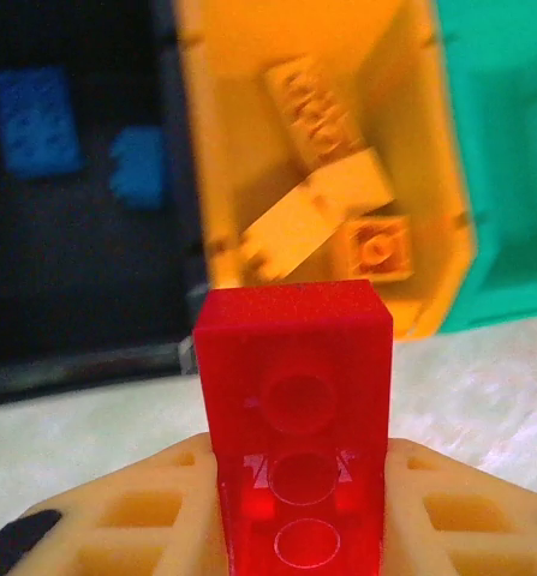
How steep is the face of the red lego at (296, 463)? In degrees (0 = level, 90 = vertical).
22°.
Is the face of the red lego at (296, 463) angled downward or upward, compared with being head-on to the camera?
Down.
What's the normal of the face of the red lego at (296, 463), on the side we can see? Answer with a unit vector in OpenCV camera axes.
[0.00, 0.29, -0.96]
